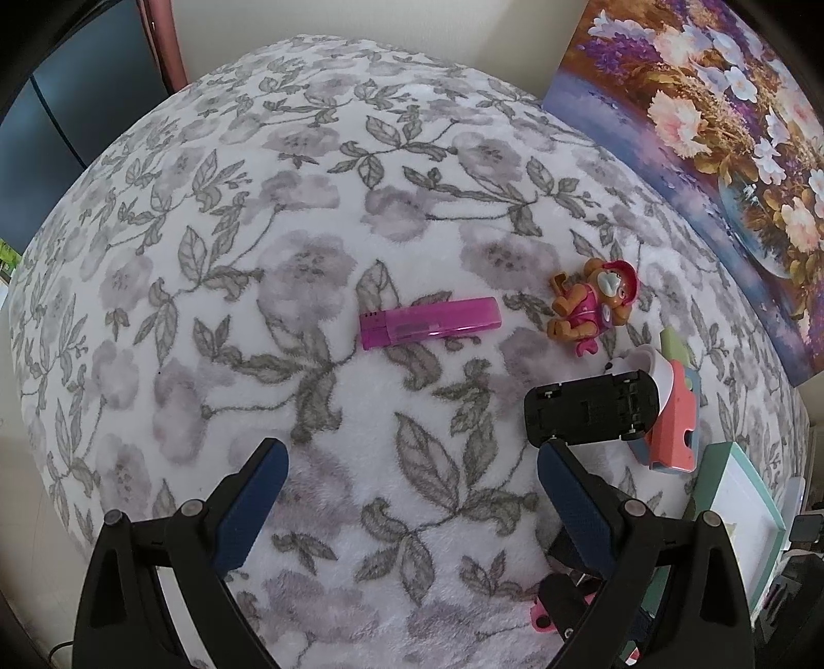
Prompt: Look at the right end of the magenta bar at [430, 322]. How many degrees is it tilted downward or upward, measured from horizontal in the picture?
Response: 8° upward

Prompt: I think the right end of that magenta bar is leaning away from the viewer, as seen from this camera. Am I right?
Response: Yes

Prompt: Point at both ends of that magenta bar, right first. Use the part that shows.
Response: [500, 312] and [360, 333]

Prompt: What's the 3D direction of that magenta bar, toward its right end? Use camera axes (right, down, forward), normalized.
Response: (0.97, -0.15, 0.17)

